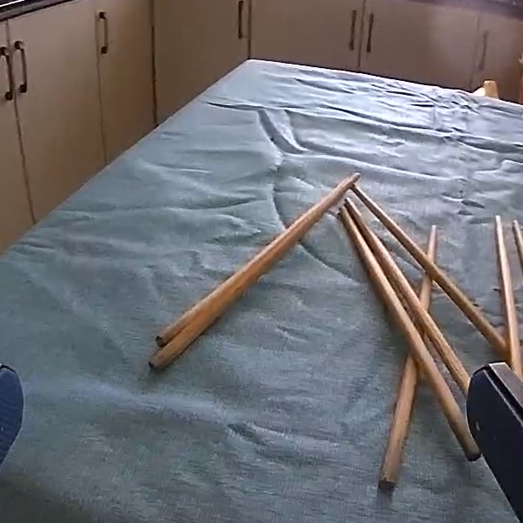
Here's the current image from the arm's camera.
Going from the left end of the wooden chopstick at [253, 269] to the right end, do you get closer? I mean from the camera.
No
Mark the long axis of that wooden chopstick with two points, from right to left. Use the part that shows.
[358, 173] and [148, 363]
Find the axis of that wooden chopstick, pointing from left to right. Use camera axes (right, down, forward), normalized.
(0.54, -0.48, 0.69)
